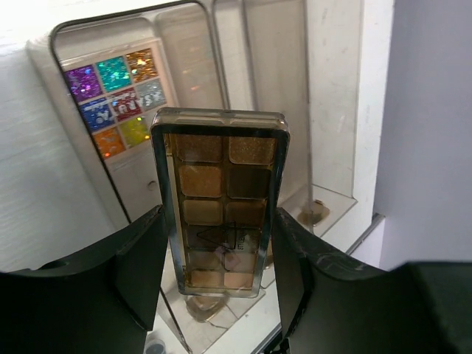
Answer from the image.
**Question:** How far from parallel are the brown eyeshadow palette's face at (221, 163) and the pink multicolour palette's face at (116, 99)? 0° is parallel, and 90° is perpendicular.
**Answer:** 47 degrees

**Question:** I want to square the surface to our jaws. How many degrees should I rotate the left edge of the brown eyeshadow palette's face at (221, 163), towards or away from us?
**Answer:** turn it towards us by 1 degree

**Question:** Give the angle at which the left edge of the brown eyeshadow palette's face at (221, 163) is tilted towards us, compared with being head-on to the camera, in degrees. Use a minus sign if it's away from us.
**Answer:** -4

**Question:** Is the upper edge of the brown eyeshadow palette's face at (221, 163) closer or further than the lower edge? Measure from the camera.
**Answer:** closer

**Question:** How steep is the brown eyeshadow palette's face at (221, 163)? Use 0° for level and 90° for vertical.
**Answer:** 47 degrees

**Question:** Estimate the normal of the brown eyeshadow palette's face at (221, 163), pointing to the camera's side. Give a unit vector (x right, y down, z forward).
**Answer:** x=-0.02, y=0.69, z=-0.72

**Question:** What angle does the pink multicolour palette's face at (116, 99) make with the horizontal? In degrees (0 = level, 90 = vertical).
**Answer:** 1 degree

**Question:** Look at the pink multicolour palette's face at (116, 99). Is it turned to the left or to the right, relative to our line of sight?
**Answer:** right

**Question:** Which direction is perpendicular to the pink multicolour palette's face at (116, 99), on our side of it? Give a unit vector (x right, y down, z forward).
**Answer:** x=0.68, y=0.30, z=-0.67

